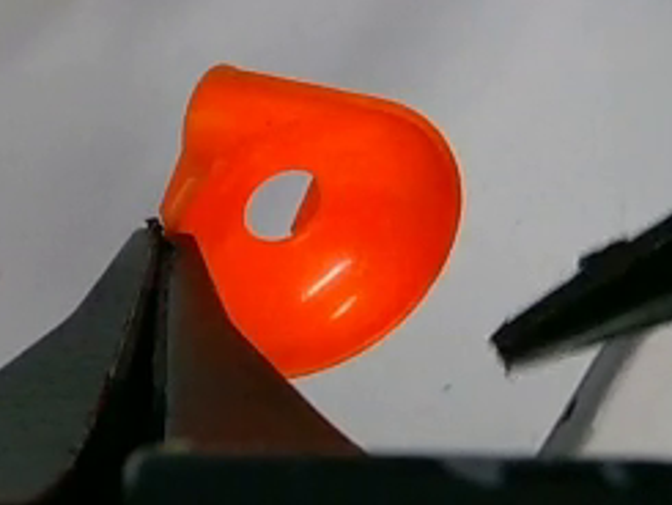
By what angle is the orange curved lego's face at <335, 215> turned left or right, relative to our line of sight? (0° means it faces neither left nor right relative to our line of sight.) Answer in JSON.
{"direction": "right", "degrees": 25}
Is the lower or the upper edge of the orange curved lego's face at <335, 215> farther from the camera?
lower
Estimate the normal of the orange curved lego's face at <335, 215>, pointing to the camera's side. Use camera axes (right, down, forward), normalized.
[0.38, 0.48, -0.79]
